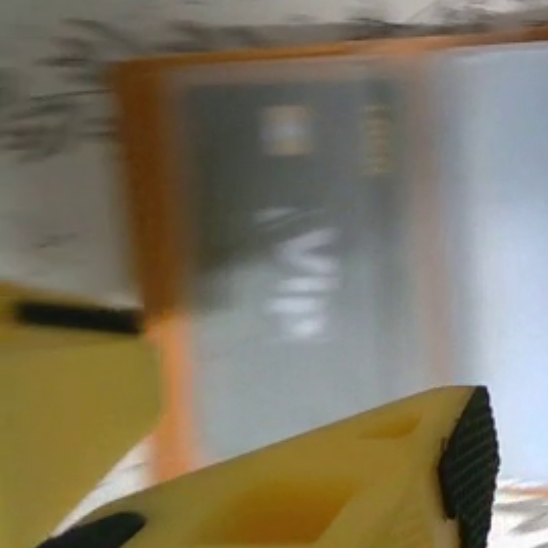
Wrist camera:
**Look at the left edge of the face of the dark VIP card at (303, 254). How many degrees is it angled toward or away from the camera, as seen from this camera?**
away by 33 deg

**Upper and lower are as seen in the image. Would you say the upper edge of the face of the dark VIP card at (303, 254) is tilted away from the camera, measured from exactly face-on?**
no

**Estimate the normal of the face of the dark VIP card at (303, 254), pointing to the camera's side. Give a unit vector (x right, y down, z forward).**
x=-0.57, y=0.20, z=-0.80

